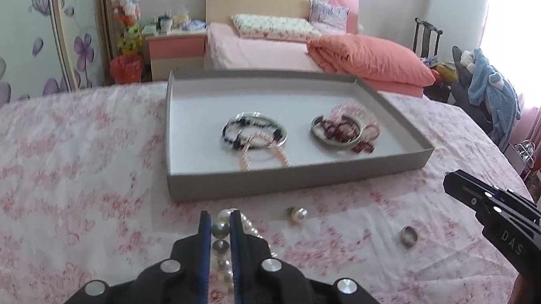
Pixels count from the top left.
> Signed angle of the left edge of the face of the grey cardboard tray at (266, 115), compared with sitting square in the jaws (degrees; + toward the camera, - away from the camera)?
1
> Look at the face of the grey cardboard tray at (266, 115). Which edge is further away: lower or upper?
upper
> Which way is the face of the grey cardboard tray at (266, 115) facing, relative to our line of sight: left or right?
right
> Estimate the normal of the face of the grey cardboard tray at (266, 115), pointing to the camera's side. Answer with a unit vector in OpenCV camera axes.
x=0.17, y=-0.75, z=-0.64
